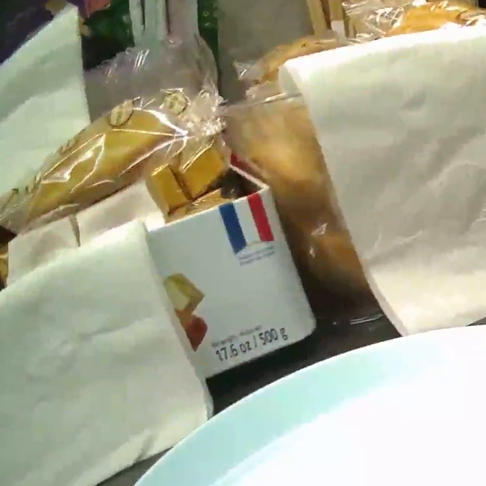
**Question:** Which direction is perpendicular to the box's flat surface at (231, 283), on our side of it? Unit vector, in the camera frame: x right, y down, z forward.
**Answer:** (0.14, 0.16, -0.98)

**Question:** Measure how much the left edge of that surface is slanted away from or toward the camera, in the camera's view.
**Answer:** 8° toward

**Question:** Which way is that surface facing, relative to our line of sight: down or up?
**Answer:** down

